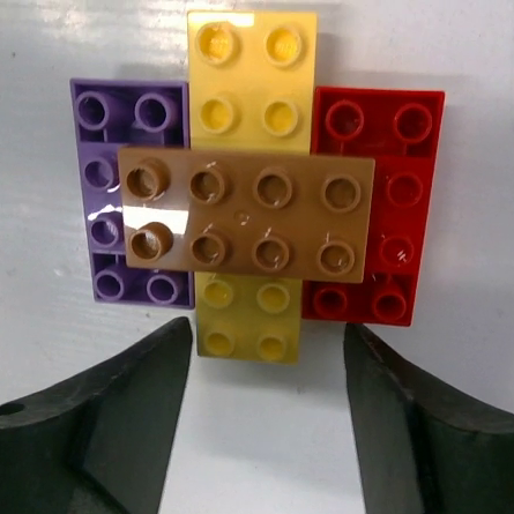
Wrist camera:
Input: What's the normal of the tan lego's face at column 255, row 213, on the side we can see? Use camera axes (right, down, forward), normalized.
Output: [-0.16, 0.30, -0.94]
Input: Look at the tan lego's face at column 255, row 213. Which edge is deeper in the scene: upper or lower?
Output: Lower.
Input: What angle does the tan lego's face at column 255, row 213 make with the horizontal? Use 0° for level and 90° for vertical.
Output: 1 degree.
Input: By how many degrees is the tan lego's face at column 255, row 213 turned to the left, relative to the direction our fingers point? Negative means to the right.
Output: 7
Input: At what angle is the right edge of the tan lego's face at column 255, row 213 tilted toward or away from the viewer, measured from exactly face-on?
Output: 10 degrees toward.
